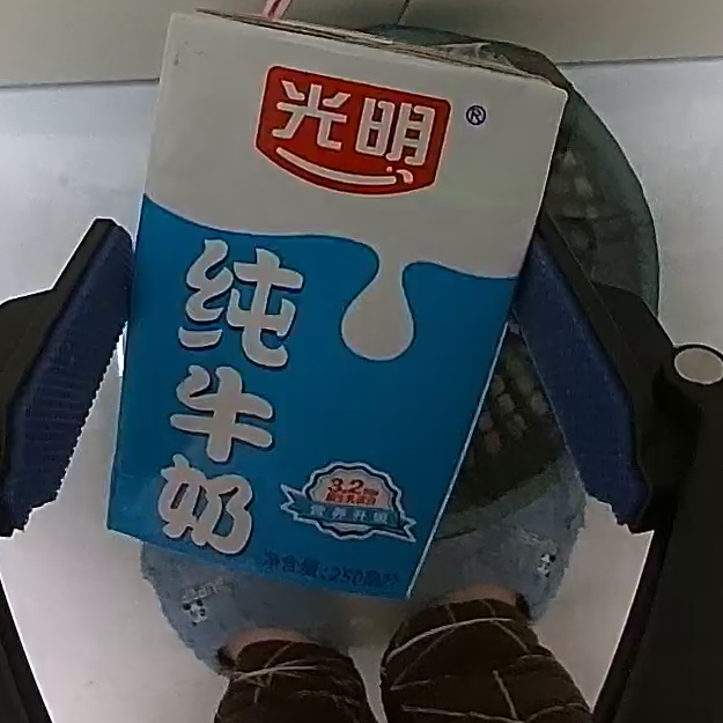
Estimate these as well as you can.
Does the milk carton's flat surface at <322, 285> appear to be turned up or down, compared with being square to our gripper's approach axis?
Up.
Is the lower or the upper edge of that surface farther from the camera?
The lower edge.
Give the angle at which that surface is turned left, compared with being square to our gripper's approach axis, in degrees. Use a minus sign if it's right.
5
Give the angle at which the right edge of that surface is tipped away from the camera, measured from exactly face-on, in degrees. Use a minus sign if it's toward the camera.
-4
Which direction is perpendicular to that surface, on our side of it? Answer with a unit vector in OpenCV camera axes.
x=-0.02, y=0.34, z=-0.94
